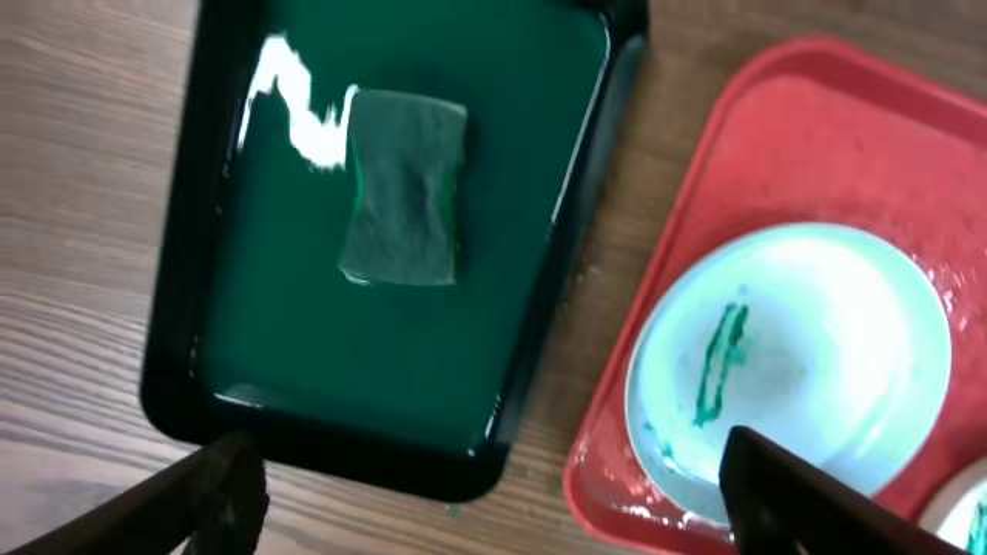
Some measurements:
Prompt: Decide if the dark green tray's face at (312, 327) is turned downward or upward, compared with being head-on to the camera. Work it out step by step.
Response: Normal (right, down, forward): (0.04, 0.21, -0.98)
Result: Downward.

